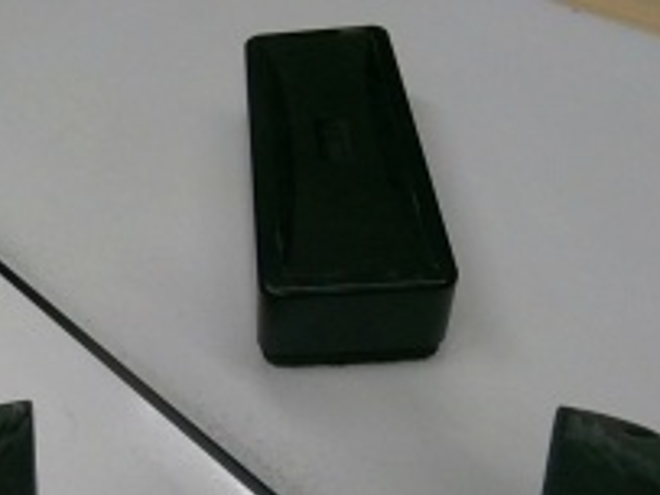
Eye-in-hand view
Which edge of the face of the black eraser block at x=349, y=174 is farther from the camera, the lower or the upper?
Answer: the upper edge
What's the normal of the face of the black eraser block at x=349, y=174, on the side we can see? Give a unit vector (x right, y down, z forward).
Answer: [0.03, -0.72, -0.69]
